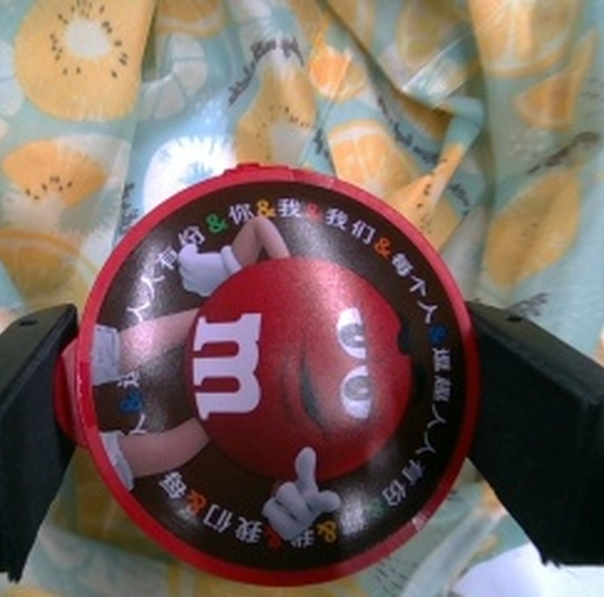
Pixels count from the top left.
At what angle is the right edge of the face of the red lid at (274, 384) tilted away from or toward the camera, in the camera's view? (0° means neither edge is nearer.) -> away by 10°
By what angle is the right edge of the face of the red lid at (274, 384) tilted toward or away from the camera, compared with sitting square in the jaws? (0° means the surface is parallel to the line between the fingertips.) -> away by 3°
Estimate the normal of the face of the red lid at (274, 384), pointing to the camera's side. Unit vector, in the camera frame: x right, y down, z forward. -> (0.22, -0.03, -0.98)
